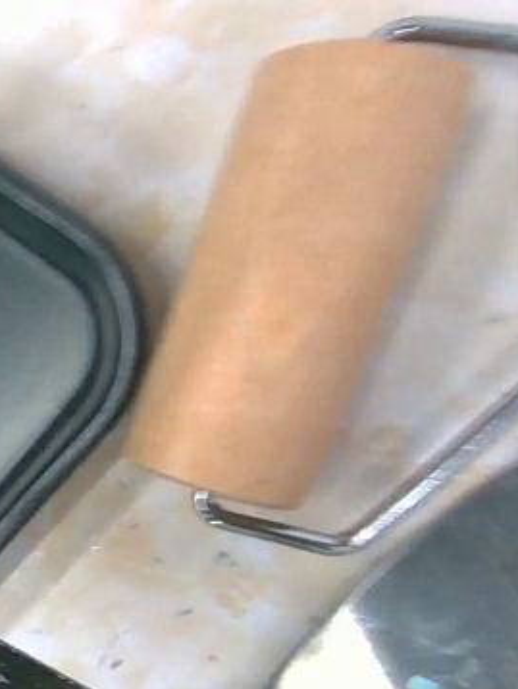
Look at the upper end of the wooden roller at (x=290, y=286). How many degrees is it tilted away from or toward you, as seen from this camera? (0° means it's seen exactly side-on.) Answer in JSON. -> {"direction": "away", "degrees": 6}
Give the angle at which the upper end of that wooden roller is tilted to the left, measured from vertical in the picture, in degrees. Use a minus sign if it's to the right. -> -22
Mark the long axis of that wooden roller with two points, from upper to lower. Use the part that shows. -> (x=389, y=42) and (x=207, y=490)
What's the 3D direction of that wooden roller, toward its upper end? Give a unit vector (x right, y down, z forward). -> x=0.31, y=-0.95, z=0.04
